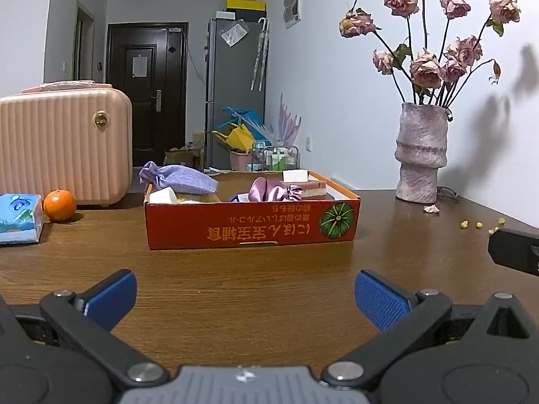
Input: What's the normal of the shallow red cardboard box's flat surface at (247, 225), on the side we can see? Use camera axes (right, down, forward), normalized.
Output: (0.25, 0.33, -0.91)
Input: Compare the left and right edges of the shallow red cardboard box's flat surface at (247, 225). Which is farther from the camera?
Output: right
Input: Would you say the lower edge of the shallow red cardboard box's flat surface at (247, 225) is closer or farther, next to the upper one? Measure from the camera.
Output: farther
